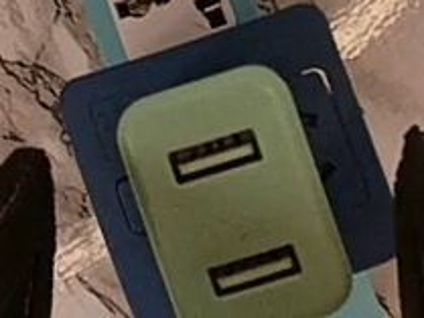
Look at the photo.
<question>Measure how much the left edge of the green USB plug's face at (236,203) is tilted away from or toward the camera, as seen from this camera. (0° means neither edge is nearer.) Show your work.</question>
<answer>Normal (right, down, forward): [-0.05, 0.11, -0.99]
Result: away by 1°</answer>
